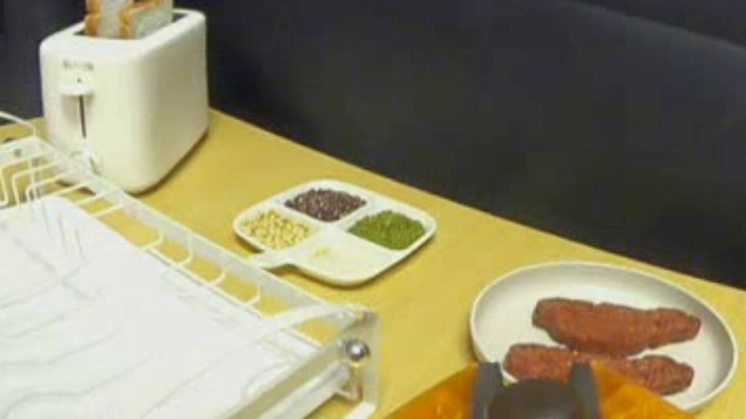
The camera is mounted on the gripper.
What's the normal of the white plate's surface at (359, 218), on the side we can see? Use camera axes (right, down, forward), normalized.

x=0.06, y=-0.85, z=-0.52

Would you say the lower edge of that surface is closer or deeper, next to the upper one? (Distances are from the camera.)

Closer.

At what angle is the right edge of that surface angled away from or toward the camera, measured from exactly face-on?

Away by 5°.

